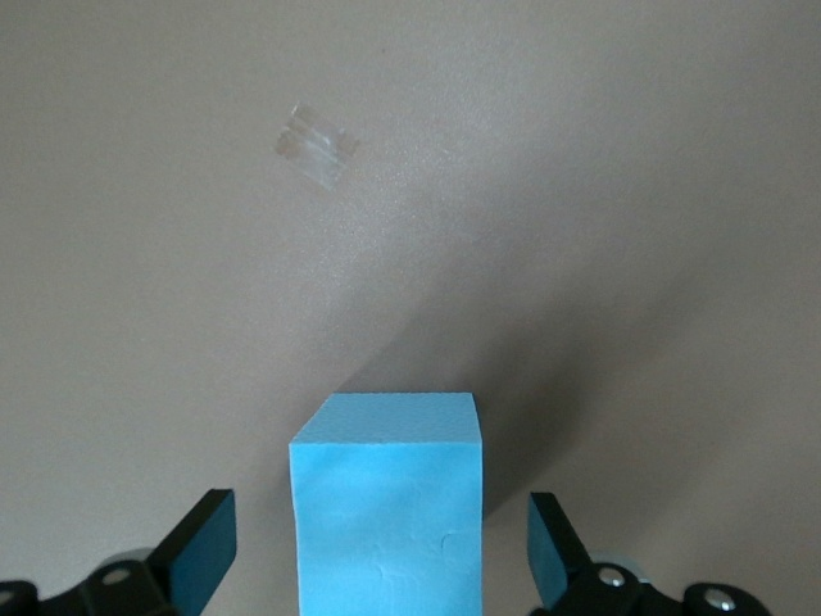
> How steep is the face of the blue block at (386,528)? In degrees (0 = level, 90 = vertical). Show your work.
Normal (right, down, forward): (-0.02, 0.05, -1.00)
Up: (-0.04, 0.08, -1.00)
Result: 2 degrees
